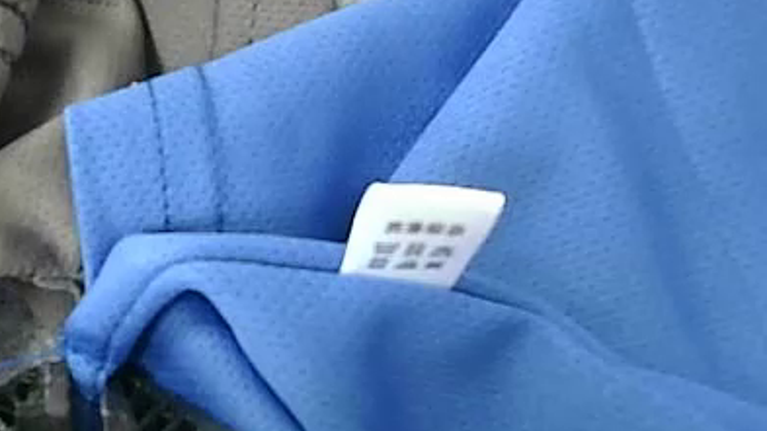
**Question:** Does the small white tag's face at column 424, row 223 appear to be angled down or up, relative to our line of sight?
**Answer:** down

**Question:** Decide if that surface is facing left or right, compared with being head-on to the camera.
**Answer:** right

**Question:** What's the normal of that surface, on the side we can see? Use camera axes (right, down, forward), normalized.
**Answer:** [0.07, 0.79, -0.61]

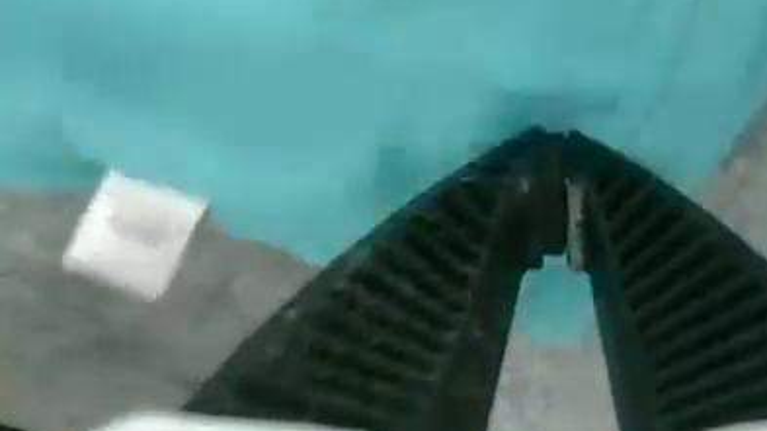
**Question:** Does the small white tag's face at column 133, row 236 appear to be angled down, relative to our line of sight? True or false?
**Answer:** true

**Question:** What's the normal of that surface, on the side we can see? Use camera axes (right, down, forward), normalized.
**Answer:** [-0.22, 0.66, -0.71]

